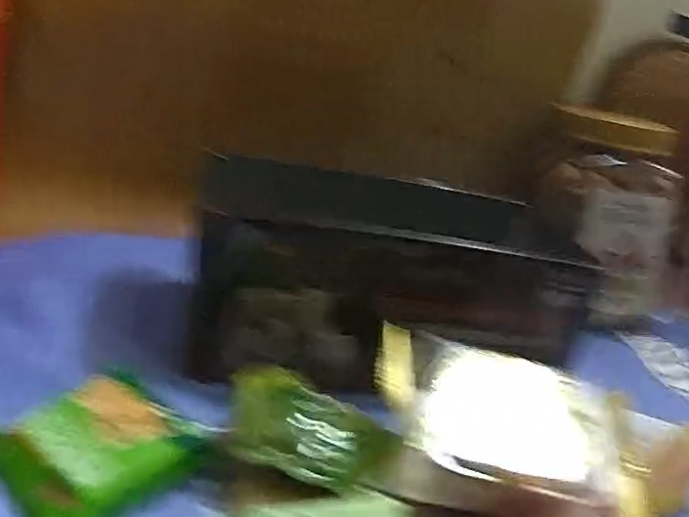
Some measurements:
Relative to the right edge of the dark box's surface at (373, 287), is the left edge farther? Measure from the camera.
No.
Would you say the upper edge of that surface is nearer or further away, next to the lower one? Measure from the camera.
Nearer.
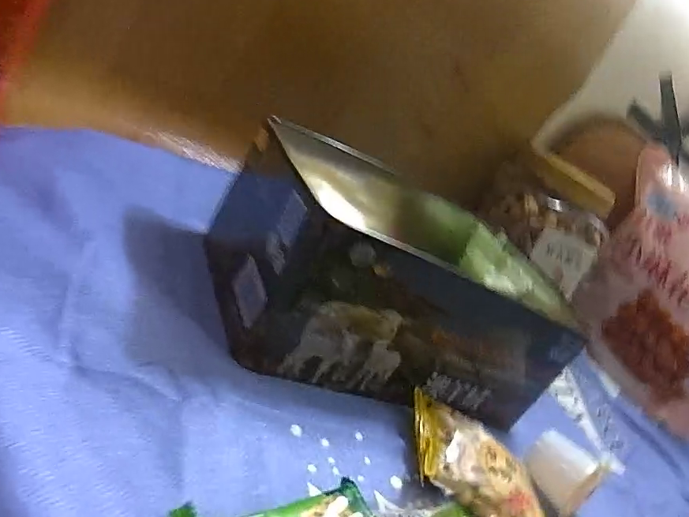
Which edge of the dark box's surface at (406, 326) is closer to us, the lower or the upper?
Upper.
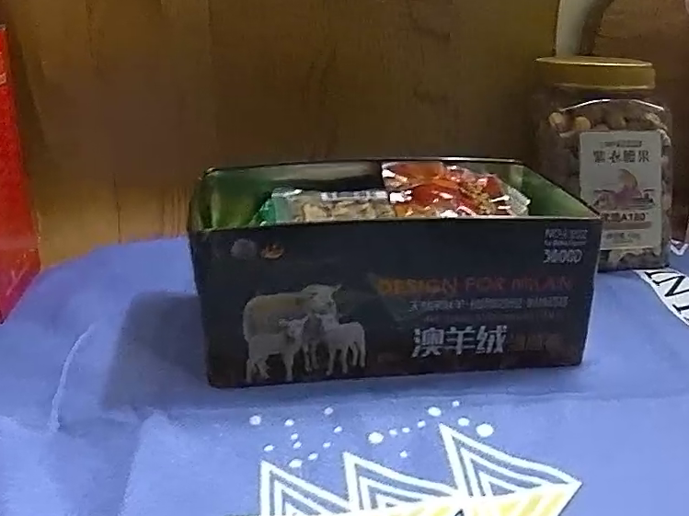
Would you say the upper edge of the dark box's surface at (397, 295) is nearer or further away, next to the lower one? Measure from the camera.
Nearer.
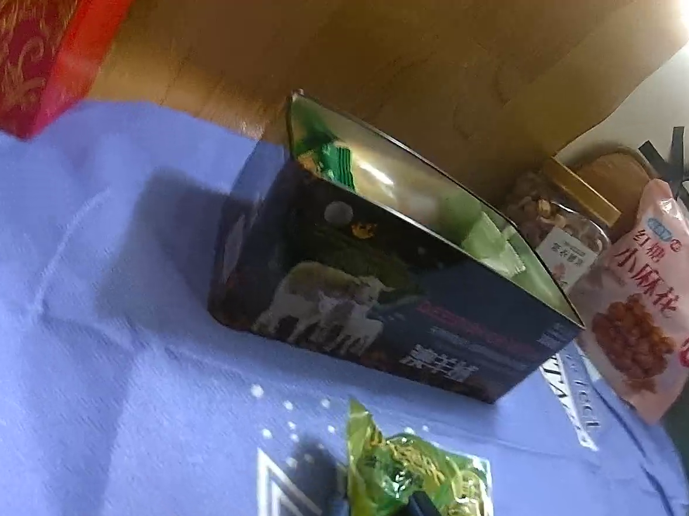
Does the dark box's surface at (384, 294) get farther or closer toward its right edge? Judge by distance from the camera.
Farther.
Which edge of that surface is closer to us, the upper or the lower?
Upper.
